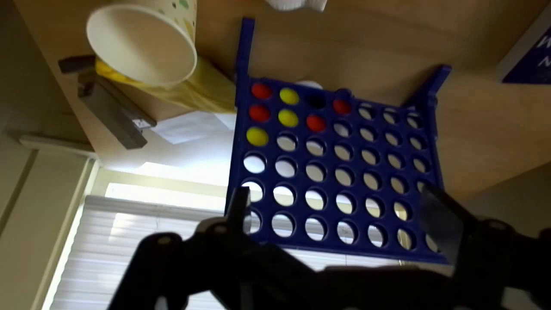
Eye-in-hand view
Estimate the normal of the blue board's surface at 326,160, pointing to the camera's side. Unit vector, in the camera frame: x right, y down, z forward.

[0.24, -0.42, -0.88]

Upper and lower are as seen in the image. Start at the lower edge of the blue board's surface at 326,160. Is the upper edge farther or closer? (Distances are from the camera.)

farther

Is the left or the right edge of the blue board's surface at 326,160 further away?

right

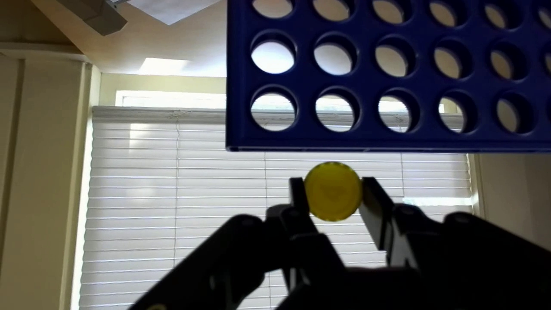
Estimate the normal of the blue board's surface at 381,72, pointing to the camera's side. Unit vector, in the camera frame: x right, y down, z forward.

[0.12, -0.14, -0.98]

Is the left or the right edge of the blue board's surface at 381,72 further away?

right

